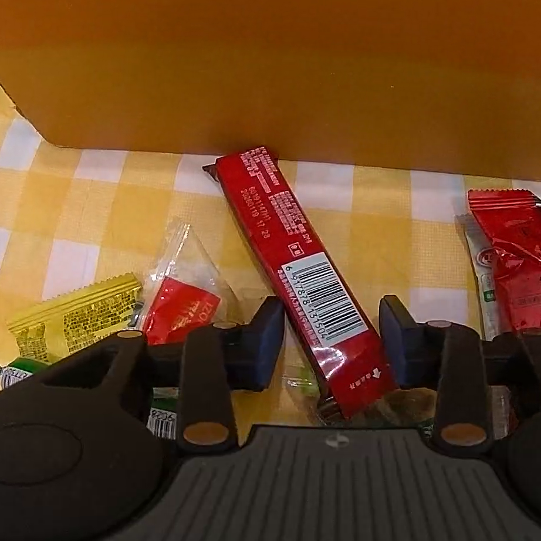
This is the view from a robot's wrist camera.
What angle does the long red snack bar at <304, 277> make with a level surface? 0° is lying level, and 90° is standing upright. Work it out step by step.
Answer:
Ends: upper <235, 149>; lower <377, 402>
Axis, lower to upper (right, down, forward): x=-0.43, y=-0.83, z=0.34
Up: x=-0.02, y=-0.24, z=-0.97
Result: 7 degrees
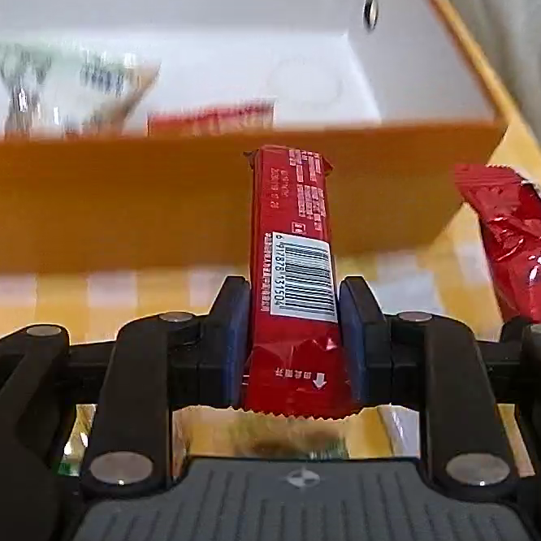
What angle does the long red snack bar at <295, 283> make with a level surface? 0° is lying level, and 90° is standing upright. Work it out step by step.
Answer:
Ends: upper <291, 145>; lower <299, 419>
Axis, lower to upper (right, down, forward): x=0.01, y=-0.71, z=0.70
Up: x=0.14, y=-0.49, z=-0.86
Result: 15 degrees
